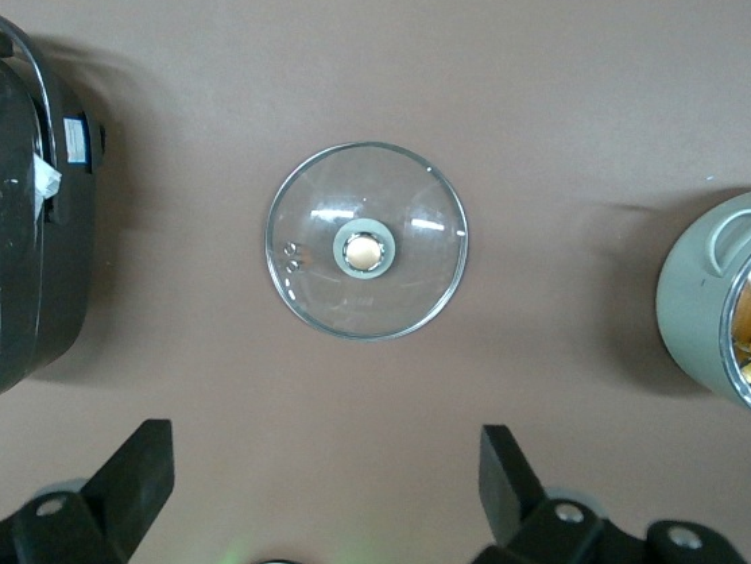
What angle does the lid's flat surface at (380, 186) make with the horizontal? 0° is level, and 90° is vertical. 0 degrees.
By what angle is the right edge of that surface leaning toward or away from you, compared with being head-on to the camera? Away from me by 1 degree.
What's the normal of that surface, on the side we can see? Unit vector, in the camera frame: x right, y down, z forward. (0.00, 0.21, -0.98)
